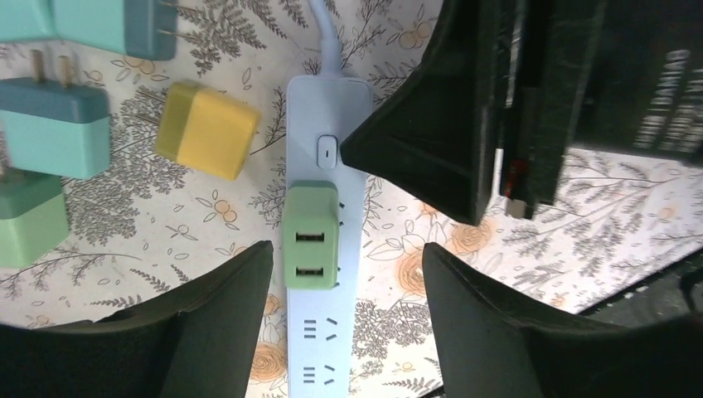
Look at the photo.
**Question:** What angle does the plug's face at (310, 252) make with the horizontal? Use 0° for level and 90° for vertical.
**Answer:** 1°.

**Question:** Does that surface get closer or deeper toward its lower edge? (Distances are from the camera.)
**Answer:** Deeper.

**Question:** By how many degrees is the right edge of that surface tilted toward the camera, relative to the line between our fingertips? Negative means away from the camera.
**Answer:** -4

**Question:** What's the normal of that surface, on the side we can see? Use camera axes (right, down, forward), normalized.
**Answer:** x=0.07, y=0.36, z=-0.93

